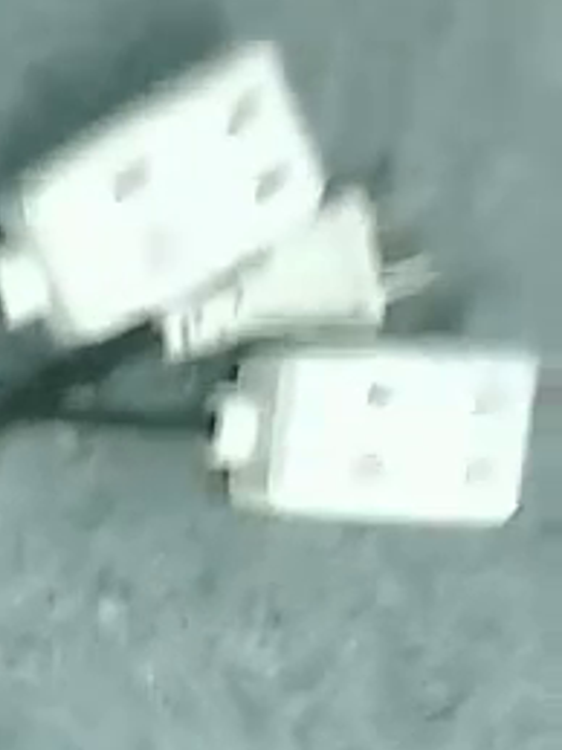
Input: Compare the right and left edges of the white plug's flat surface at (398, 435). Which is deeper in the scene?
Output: Right.
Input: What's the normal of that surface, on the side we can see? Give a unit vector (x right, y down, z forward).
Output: [0.40, -0.01, -0.92]
